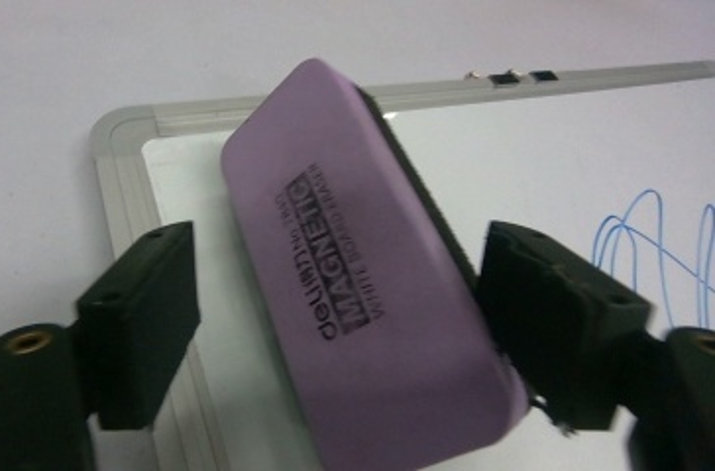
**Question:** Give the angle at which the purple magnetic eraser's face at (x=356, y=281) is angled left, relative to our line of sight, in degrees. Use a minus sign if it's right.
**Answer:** 25

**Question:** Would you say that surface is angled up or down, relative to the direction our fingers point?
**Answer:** Up

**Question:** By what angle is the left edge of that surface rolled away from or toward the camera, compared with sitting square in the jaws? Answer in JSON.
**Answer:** {"direction": "away", "degrees": 33}

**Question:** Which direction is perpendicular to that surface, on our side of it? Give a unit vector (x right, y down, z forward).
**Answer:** [-0.42, -0.11, -0.90]

